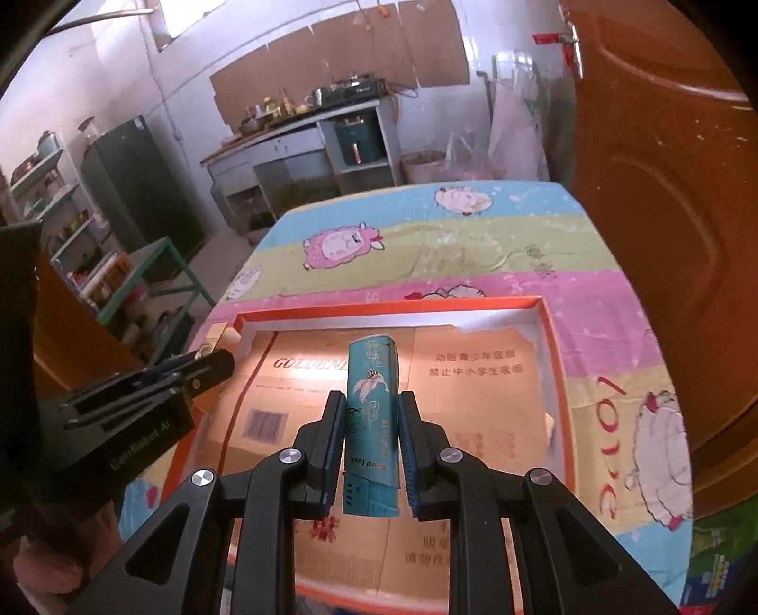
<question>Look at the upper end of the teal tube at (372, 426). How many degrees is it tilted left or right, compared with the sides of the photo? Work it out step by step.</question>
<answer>Ends: upper (375, 334); lower (370, 516)
Result: 1 degree right</answer>
